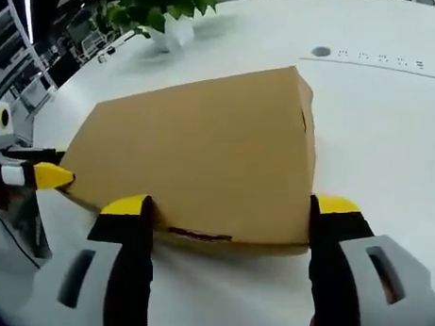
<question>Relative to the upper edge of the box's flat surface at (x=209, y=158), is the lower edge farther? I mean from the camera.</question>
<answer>no</answer>
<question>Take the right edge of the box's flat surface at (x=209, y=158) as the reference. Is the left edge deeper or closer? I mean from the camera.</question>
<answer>deeper</answer>
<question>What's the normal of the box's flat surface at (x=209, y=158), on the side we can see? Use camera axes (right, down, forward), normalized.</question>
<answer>[-0.36, -0.48, -0.80]</answer>
